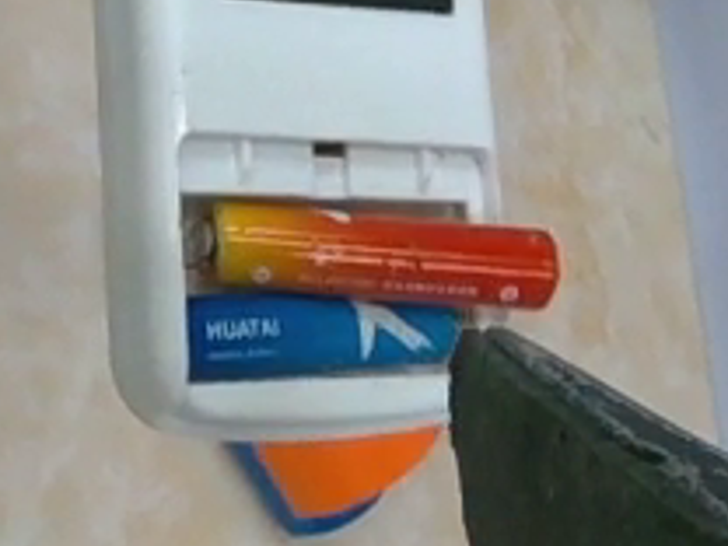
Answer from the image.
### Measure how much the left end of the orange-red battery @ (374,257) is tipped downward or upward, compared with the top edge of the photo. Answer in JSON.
{"direction": "up", "degrees": 5}

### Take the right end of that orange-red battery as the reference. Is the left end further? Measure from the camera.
No.

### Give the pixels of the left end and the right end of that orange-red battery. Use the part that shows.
(197,242) and (558,272)

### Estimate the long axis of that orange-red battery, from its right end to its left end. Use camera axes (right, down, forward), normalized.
[-0.90, -0.07, -0.44]

